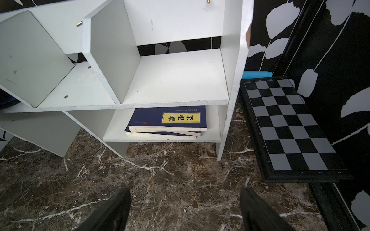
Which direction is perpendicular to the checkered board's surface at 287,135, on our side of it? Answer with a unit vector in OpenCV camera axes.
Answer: (-0.12, -0.62, -0.78)
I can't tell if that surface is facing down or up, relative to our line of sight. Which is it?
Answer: Up.
